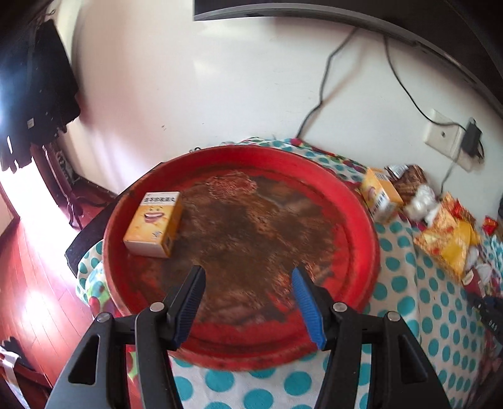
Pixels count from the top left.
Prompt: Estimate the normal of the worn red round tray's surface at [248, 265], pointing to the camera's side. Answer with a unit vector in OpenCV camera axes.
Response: x=0.03, y=-0.75, z=-0.66

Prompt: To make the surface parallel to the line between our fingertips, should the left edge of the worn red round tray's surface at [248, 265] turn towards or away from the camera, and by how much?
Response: 0°

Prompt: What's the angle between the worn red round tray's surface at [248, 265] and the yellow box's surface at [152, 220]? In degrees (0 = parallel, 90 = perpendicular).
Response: 1°

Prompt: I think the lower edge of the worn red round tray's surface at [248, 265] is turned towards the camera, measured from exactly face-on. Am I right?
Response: yes

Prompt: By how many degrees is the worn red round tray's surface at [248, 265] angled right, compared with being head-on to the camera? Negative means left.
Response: 1

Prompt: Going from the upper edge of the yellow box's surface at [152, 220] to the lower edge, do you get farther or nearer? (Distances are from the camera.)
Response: nearer

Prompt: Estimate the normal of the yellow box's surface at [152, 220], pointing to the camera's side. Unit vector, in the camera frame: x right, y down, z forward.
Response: x=0.05, y=-0.74, z=-0.67

